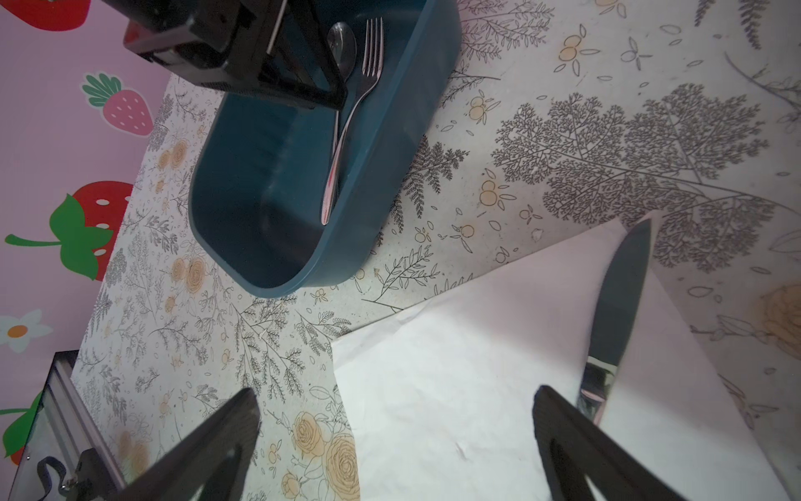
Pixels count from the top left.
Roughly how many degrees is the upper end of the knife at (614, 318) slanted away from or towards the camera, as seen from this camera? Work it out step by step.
Ends: upper (642, 217); lower (586, 419)
Axis, lower to upper (right, down, forward): (0.32, -0.95, 0.03)
Result: 3° away from the camera
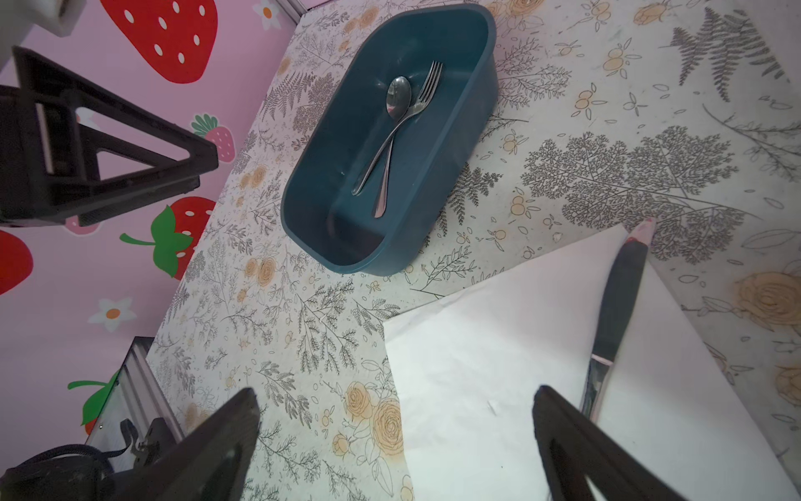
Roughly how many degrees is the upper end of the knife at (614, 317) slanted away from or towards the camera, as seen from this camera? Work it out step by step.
Ends: upper (644, 216); lower (584, 417)
Axis, lower to upper (right, down, forward): (0.39, -0.91, 0.10)
Result: 10° away from the camera
